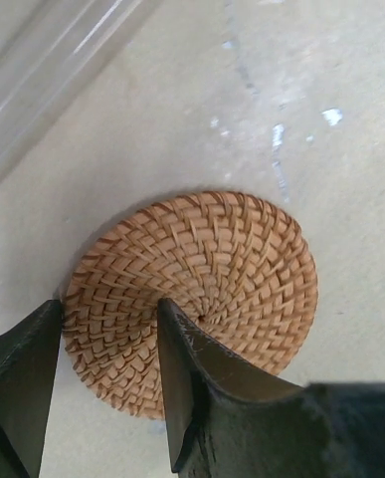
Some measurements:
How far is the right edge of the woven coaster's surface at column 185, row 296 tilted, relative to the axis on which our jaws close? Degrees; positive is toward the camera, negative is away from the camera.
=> -7
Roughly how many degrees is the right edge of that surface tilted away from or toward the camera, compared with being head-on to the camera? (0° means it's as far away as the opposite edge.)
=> away by 17 degrees
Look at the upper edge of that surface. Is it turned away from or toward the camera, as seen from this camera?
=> toward
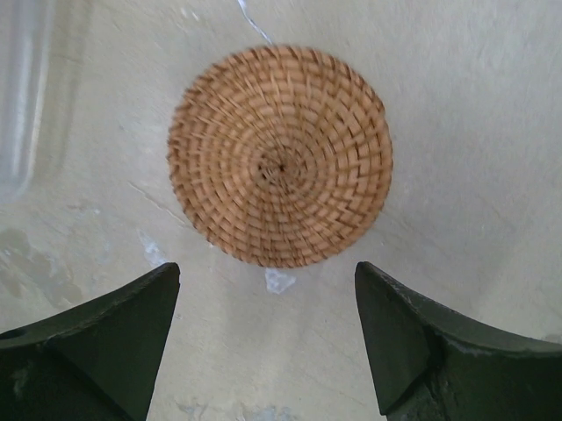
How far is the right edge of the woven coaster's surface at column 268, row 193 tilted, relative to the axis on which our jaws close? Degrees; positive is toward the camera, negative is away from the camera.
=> 6
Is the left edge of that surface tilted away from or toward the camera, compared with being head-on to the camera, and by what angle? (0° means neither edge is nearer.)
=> away by 8 degrees
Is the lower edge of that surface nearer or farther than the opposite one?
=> farther
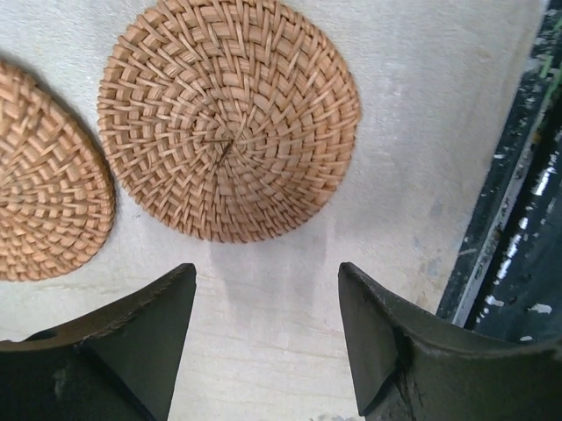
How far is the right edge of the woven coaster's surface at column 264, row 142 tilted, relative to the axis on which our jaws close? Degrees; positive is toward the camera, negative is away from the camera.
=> -1
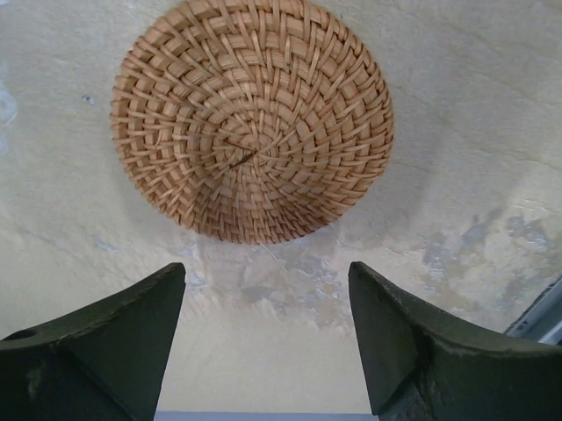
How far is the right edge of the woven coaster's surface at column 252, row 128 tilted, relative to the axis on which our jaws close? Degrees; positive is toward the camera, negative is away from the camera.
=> 0
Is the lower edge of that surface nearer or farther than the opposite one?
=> farther
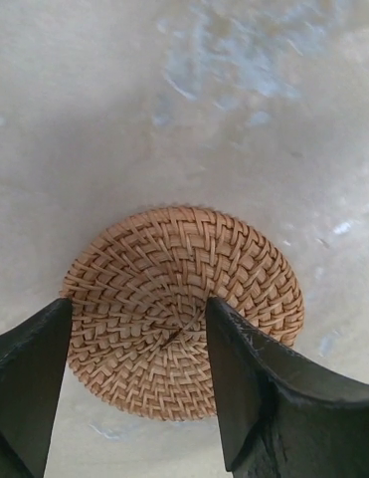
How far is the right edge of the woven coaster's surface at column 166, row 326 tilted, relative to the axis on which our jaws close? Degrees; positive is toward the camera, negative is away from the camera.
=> 1
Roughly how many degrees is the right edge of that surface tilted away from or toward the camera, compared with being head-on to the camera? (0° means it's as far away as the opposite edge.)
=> away by 1 degree
